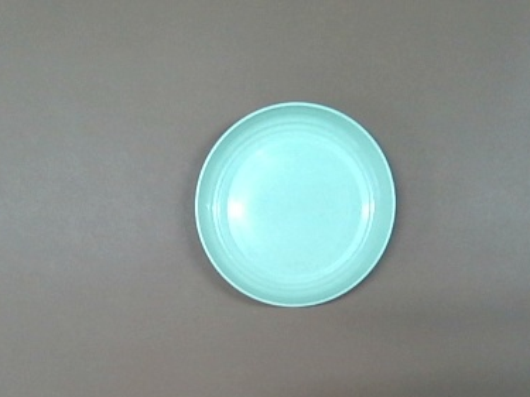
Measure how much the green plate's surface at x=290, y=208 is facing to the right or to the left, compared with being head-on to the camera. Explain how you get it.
Normal (right, down, forward): (0.01, -0.10, -1.00)
Result: right by 3 degrees

